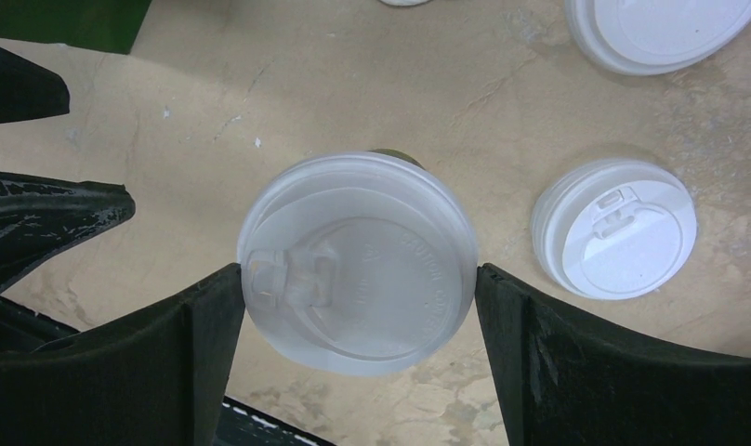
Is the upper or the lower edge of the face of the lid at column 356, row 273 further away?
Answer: the lower edge
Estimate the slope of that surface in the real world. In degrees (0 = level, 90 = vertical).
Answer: 6 deg
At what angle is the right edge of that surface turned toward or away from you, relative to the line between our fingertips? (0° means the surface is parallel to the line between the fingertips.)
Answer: toward me by 5 deg
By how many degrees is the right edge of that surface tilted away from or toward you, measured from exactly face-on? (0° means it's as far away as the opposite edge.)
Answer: toward me by 7 deg
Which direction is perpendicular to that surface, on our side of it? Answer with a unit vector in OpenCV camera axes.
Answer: (-0.07, 0.35, -0.93)
